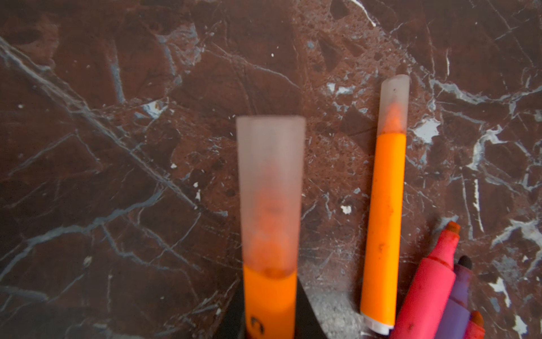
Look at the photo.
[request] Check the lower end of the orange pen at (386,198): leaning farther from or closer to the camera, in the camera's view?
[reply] Closer to the camera.
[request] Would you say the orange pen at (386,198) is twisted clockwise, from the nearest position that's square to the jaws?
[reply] Yes.
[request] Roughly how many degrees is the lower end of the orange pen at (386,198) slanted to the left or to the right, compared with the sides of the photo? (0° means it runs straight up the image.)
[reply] 4 degrees to the left.
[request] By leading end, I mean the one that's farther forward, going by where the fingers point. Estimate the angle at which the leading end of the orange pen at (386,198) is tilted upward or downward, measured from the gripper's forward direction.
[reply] 53 degrees upward.
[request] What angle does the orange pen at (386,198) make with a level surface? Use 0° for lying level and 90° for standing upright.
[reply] 0 degrees.
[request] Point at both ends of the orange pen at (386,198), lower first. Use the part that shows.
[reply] (376,332) and (395,75)
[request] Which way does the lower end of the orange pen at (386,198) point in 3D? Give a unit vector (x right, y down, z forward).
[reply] [-0.19, 0.97, -0.18]
